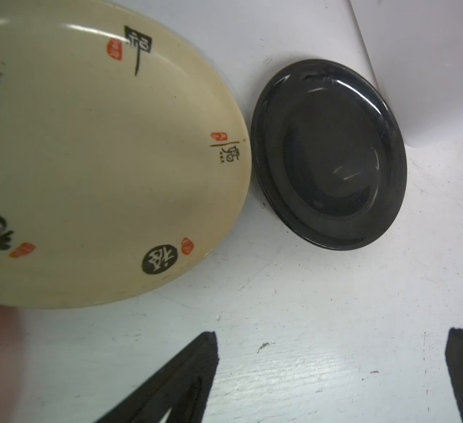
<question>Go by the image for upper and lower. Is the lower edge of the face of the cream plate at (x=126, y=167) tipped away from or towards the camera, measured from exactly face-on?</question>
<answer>Towards the camera</answer>
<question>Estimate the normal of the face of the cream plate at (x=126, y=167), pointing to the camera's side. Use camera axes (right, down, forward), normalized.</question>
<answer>x=0.12, y=-0.10, z=-0.99</answer>
